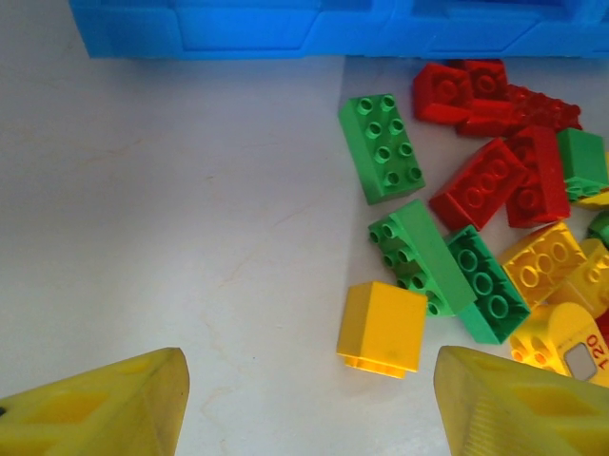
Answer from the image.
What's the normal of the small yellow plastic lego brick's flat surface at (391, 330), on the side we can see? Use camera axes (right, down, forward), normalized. (0.27, -0.23, -0.94)
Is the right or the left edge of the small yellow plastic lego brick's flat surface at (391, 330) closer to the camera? the left edge
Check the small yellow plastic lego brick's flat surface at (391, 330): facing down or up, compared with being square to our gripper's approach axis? up
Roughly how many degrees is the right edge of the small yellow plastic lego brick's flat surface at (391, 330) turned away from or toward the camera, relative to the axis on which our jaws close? away from the camera by 17°
